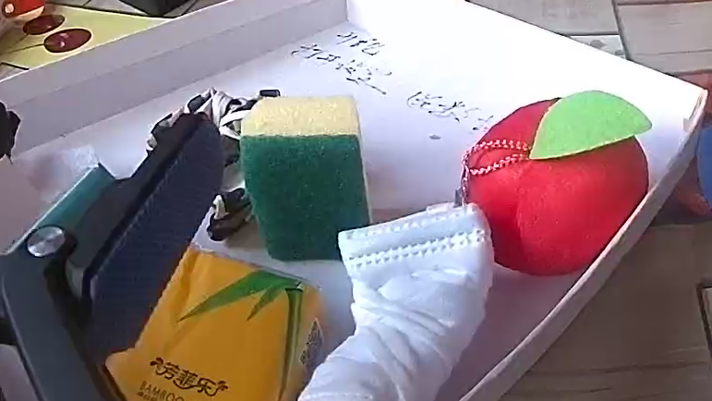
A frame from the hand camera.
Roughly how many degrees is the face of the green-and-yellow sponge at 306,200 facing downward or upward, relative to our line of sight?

down by 41°

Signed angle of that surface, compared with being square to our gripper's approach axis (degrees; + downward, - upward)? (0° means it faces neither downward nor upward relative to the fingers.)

1

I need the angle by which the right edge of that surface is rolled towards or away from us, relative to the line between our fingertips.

away by 6°

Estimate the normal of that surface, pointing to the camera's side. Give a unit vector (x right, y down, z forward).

x=-0.05, y=0.64, z=-0.76

